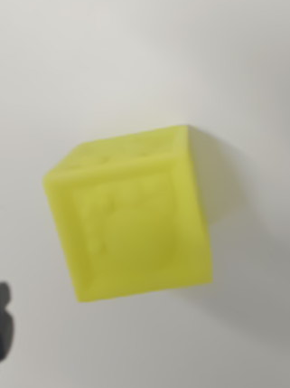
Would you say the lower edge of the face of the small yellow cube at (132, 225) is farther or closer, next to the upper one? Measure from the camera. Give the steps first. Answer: Normal (right, down, forward): x=-0.09, y=0.30, z=-0.95
Result: farther
